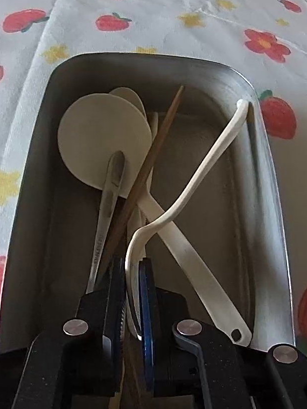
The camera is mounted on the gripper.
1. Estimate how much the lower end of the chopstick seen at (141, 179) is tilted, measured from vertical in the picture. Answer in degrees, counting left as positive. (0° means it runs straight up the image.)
25
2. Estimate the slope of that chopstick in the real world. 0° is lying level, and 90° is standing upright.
9 deg.
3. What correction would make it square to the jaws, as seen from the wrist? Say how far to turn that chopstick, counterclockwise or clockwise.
Turn it counterclockwise by 27 deg.
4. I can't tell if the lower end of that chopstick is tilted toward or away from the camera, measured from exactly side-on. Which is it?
Toward.
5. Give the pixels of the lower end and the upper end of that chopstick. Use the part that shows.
(98, 272) and (184, 85)
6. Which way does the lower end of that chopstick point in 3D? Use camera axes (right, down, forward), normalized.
x=-0.39, y=0.88, z=-0.26
